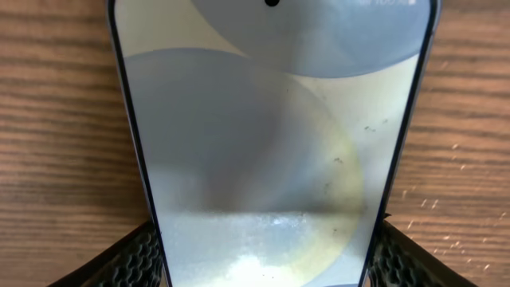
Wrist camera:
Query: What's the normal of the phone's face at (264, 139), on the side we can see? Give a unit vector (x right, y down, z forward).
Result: x=-0.02, y=0.42, z=-0.91
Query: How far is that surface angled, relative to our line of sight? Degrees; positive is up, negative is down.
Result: -24
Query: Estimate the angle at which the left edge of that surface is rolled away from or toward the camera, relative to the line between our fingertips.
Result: Away by 1 degree
